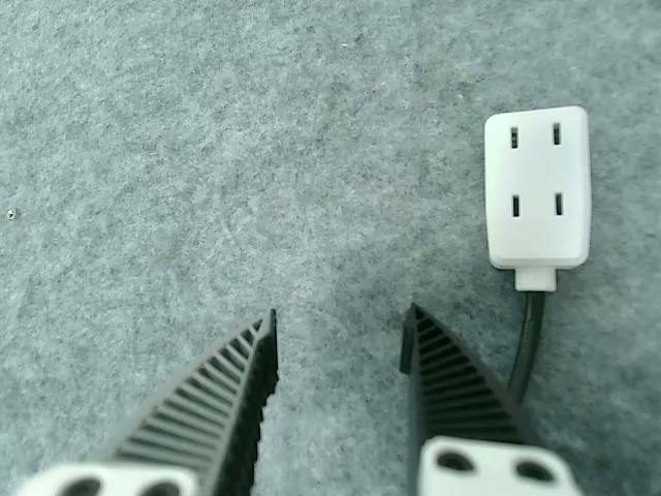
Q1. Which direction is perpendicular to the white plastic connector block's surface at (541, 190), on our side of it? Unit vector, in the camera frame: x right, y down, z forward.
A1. (-0.31, -0.11, -0.94)

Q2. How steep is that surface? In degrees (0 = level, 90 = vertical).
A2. 12°

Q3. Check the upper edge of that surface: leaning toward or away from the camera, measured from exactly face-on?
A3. away

